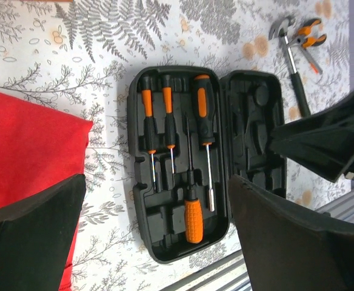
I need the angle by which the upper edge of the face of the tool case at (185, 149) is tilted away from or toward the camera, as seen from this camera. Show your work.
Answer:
Normal (right, down, forward): [0.60, 0.02, -0.80]
Result: 3 degrees toward the camera
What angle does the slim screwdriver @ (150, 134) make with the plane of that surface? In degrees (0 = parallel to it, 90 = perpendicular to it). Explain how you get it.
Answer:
Ends: upper (145, 75); lower (155, 191)
Axis, lower to upper (right, down, forward): [-0.08, -0.99, -0.10]
Other normal: [0.60, 0.02, -0.80]
Result: 1 degree
